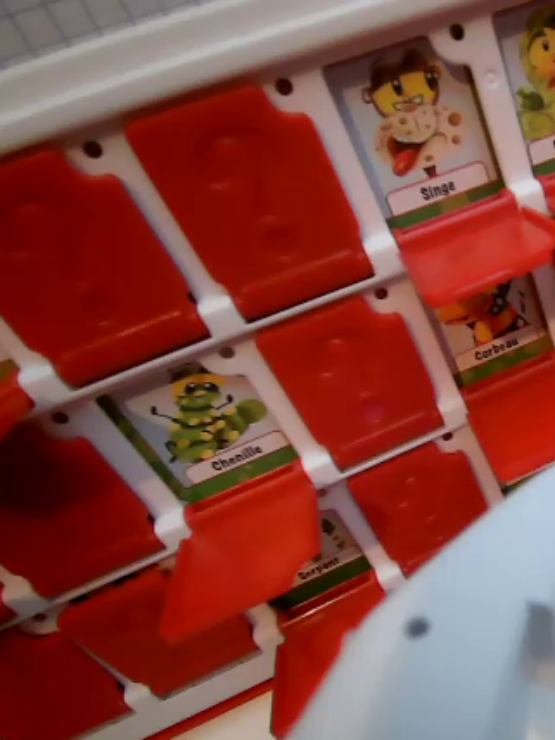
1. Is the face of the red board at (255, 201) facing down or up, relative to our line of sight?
Down
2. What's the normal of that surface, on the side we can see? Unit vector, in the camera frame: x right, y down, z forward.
(0.00, 0.41, -0.91)
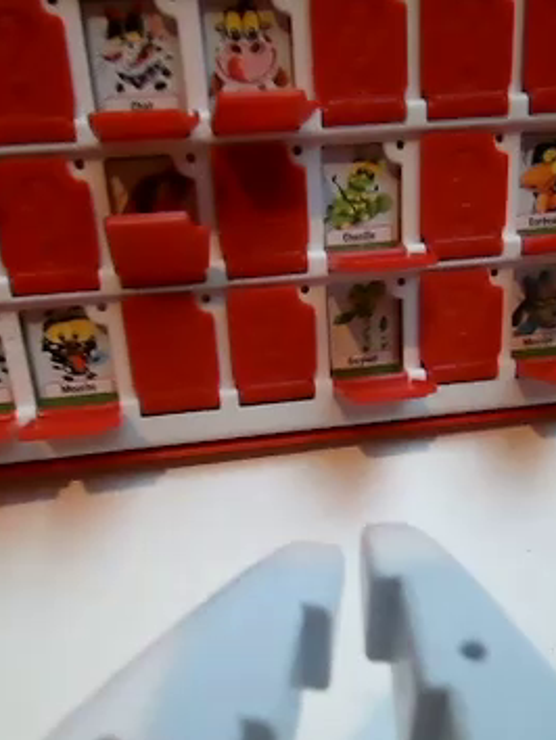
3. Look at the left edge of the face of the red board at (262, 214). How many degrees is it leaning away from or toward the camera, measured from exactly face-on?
8° toward
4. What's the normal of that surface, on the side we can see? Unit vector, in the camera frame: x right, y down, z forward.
(0.16, 0.17, -0.97)
